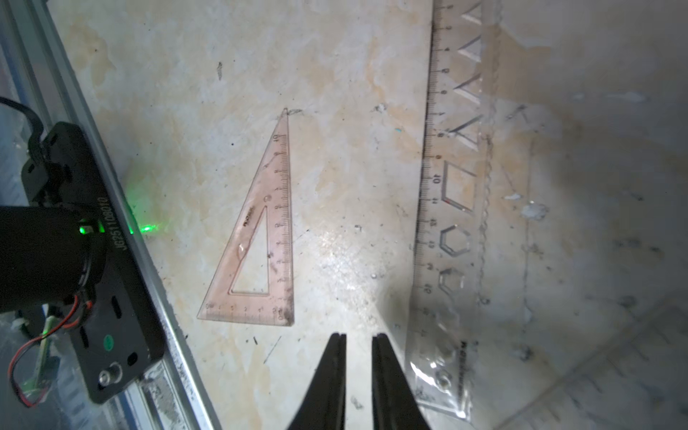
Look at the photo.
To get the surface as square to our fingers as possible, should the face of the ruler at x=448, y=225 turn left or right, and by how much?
turn it right by 19 degrees
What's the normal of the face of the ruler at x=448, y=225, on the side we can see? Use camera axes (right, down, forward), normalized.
[-0.33, -0.01, -0.94]
